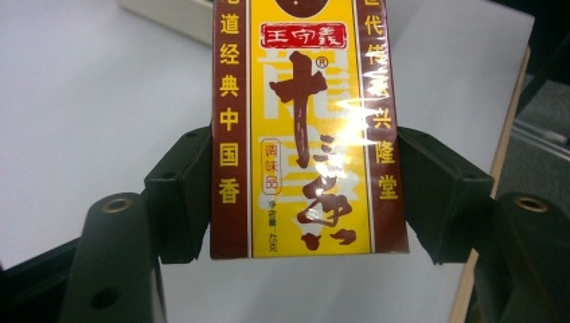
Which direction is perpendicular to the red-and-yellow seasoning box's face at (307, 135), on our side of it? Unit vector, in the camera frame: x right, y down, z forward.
[0.02, -0.18, -0.98]

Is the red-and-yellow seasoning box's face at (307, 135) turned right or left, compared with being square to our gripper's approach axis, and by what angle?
Right by 1°.

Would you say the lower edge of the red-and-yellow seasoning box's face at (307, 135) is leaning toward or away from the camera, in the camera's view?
Toward.

